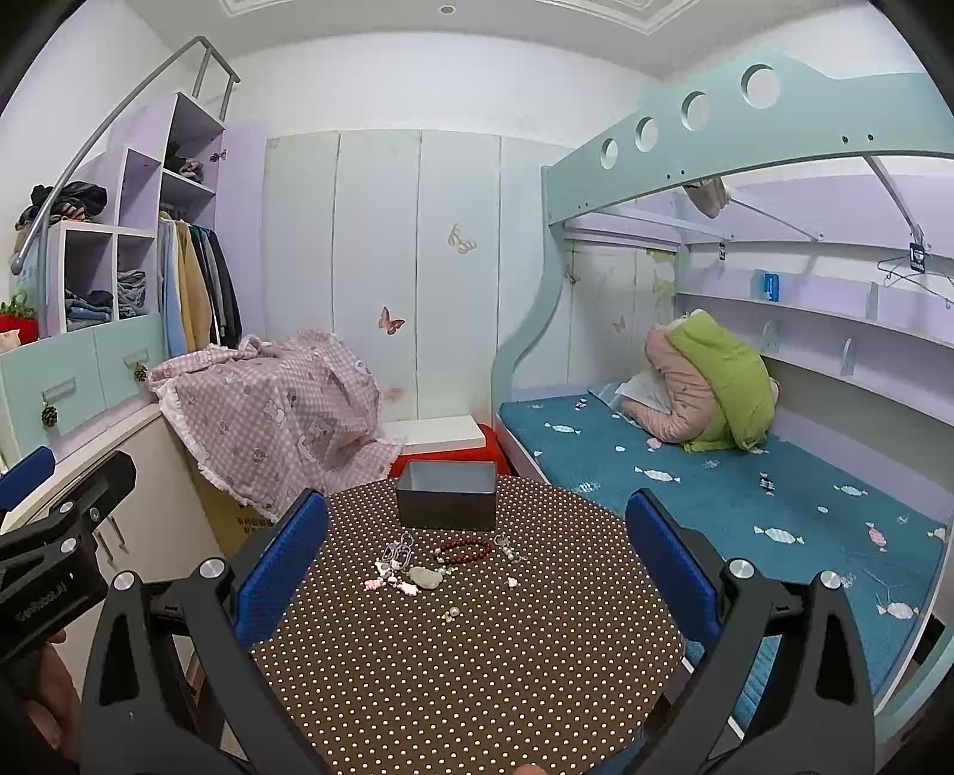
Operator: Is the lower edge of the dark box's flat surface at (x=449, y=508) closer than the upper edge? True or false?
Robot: False.
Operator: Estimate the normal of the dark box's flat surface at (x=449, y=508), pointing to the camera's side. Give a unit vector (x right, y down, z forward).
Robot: (-0.06, 0.28, -0.96)
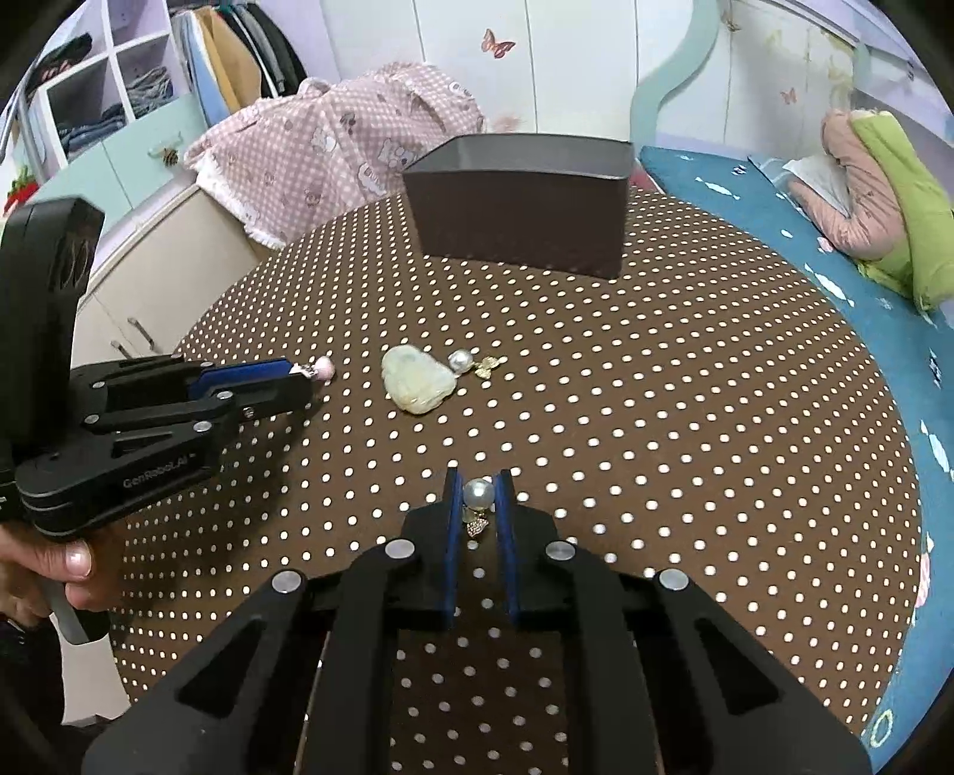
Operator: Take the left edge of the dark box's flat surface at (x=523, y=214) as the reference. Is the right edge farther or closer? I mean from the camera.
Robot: Closer.
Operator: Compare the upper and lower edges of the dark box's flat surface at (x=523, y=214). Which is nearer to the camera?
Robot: Upper.
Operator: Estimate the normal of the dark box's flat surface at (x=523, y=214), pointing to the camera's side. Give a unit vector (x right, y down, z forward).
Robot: (-0.38, 0.77, -0.51)
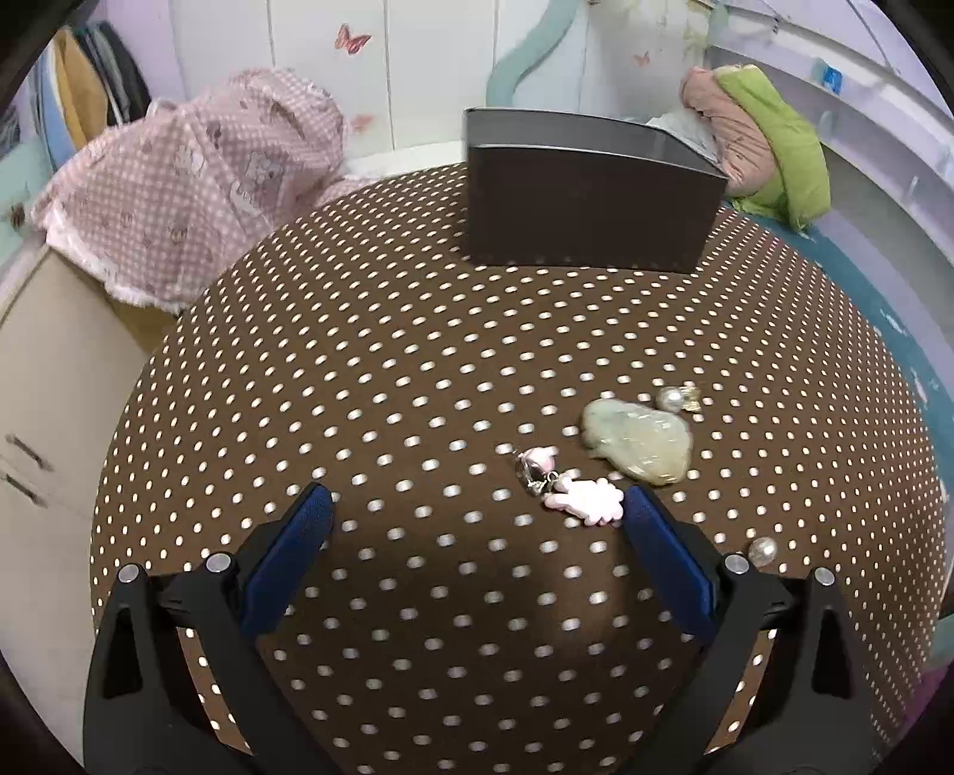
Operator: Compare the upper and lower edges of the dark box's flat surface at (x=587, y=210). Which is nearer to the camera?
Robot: Upper.
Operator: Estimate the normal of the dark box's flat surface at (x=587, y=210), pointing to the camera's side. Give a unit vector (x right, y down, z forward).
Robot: (0.04, 0.83, -0.56)
